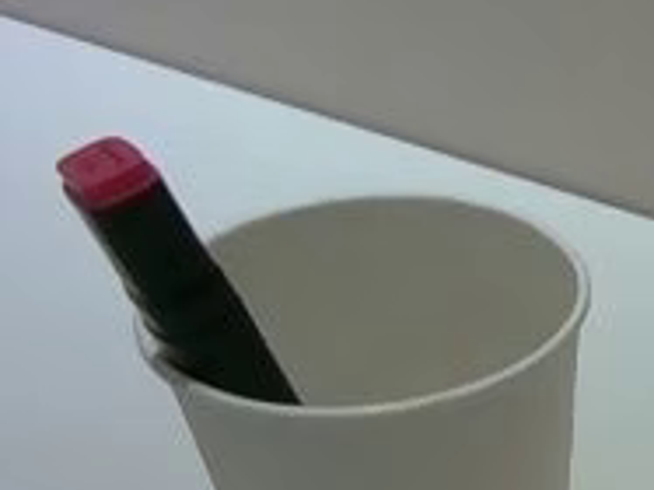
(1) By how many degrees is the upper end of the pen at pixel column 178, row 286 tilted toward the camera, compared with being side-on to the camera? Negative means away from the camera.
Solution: 34
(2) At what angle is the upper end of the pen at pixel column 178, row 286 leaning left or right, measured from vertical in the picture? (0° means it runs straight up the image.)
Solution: 35° left.
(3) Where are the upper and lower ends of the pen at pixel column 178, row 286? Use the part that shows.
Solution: column 81, row 147 and column 268, row 416
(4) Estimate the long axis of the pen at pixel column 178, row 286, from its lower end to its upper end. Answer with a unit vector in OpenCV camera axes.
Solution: x=-0.37, y=-0.74, z=-0.56
